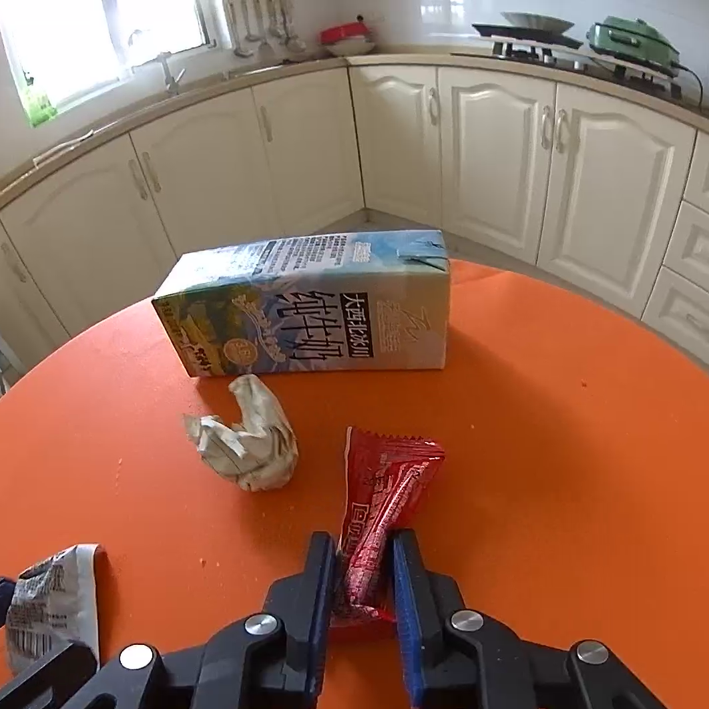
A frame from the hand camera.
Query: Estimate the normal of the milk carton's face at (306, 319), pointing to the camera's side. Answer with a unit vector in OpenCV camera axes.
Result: [-0.06, 0.67, -0.74]
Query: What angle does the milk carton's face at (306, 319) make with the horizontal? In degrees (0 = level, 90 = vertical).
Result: 88 deg
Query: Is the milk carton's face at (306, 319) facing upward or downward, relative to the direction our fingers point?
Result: downward
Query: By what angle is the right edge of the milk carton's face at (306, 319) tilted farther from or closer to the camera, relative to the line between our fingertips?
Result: 3 deg closer to the camera
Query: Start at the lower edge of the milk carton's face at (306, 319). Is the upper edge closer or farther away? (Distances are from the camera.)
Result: closer
